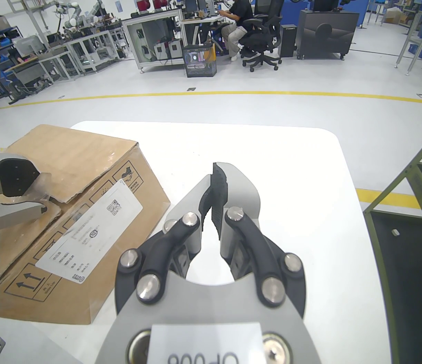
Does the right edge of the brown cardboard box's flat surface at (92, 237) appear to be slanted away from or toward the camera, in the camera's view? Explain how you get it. Normal (right, down, forward): [0.90, 0.24, -0.37]
Result: away
